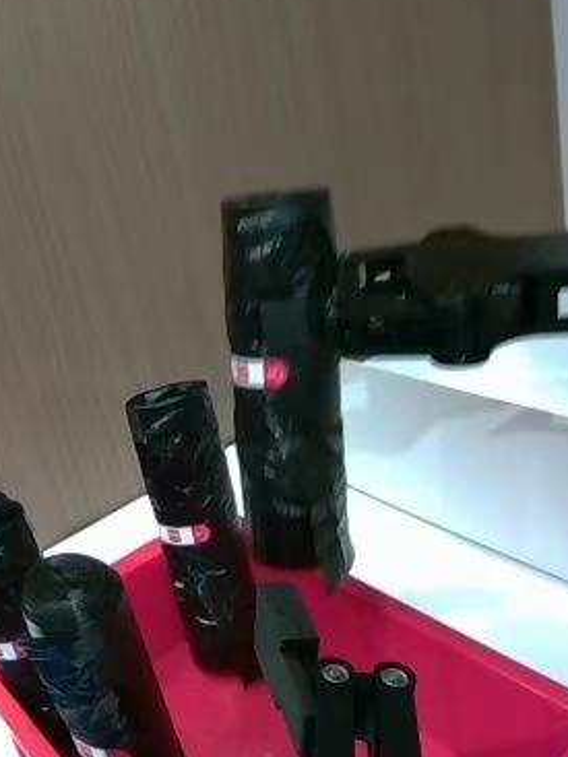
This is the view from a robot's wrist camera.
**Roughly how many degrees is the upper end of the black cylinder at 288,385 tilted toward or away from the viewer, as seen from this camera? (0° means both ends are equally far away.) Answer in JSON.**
{"direction": "toward", "degrees": 14}

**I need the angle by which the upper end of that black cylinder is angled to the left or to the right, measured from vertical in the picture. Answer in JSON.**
{"direction": "left", "degrees": 3}

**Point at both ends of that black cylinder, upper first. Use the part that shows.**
277,191 and 299,582

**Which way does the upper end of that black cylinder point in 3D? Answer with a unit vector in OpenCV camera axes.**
[-0.05, -0.97, -0.22]

